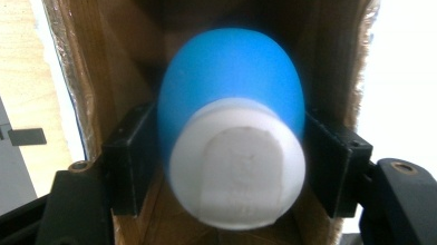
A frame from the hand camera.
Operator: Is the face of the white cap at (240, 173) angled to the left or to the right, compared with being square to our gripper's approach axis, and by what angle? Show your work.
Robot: Normal (right, down, forward): x=0.02, y=0.22, z=-0.98
Fingers: x=-0.07, y=-0.34, z=0.94
Result: 3 degrees left.
